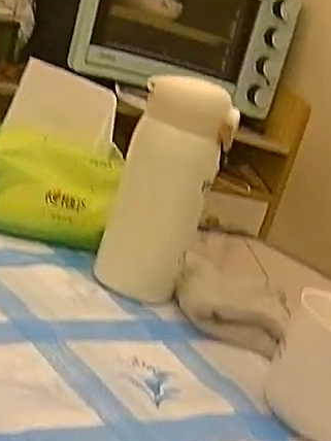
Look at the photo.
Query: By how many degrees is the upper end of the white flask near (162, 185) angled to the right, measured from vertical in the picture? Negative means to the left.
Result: 18
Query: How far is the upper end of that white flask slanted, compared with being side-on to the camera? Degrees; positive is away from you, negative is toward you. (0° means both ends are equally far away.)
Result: -13
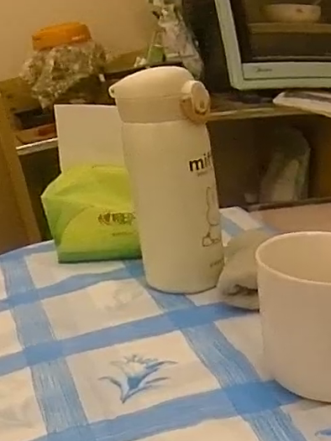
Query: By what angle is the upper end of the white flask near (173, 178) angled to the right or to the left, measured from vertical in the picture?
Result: To the left by 7°.
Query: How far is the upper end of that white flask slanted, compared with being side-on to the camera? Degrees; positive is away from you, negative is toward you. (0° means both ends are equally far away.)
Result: -15
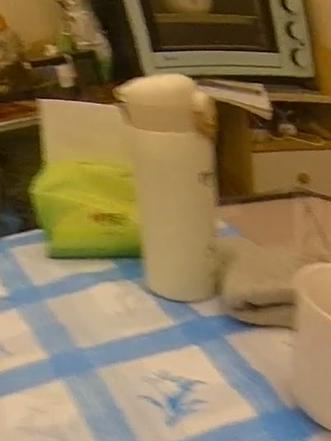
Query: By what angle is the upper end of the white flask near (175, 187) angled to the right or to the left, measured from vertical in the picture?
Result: To the left by 4°.
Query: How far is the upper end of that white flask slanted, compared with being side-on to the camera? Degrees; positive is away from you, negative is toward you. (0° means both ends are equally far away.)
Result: -19
